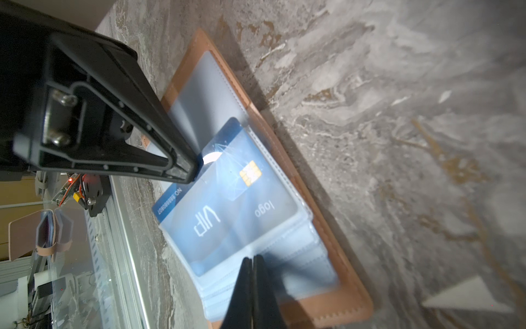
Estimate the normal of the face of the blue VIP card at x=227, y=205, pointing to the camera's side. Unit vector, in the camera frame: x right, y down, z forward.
[-0.41, 0.07, -0.91]

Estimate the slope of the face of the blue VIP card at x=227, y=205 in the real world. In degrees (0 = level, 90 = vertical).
9°.

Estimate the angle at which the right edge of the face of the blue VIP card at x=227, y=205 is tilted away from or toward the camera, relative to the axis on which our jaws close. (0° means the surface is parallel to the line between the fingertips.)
Toward by 29°.

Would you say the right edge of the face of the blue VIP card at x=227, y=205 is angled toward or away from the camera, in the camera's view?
Toward.

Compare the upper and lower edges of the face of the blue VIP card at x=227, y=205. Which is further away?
Lower.

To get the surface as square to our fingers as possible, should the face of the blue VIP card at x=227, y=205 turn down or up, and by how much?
Turn it down by 23°.

